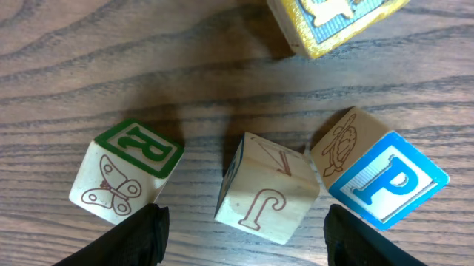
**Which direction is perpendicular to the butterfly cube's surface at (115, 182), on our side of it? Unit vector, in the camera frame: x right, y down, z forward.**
x=-0.04, y=0.26, z=-0.97

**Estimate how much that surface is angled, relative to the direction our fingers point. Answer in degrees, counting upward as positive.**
11

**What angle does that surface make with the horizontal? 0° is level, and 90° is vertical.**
6°.

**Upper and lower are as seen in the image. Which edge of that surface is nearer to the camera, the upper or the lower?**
The upper edge.

